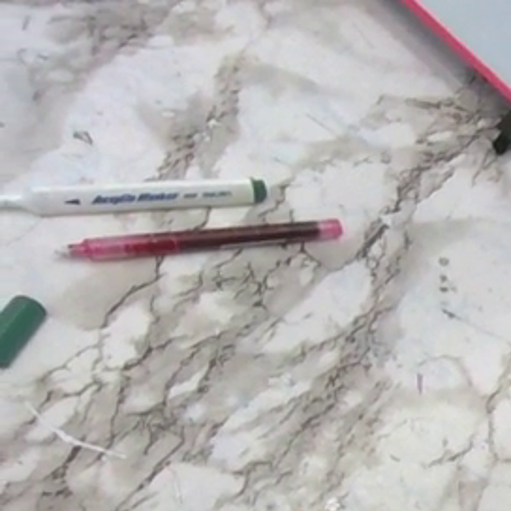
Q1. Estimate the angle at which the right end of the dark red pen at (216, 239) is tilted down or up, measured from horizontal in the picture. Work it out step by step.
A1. Ends: right (342, 227); left (67, 251)
Result: 5° up

